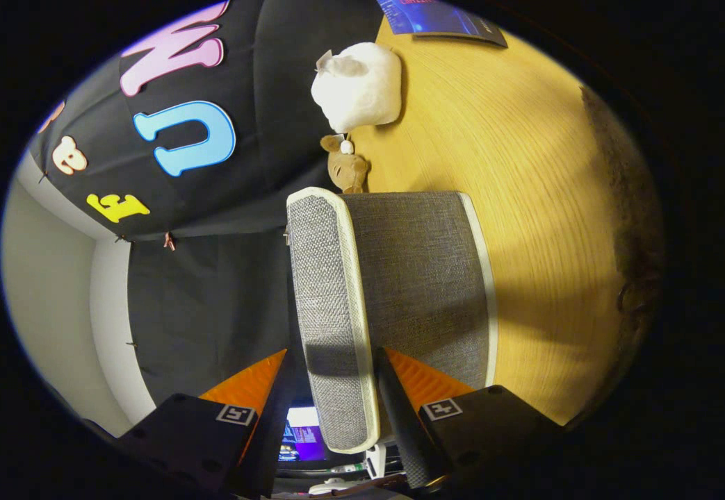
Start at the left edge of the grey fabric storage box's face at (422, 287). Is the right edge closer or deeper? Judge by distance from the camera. Deeper.
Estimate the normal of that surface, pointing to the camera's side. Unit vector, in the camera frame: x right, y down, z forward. x=0.35, y=-0.21, z=-0.91
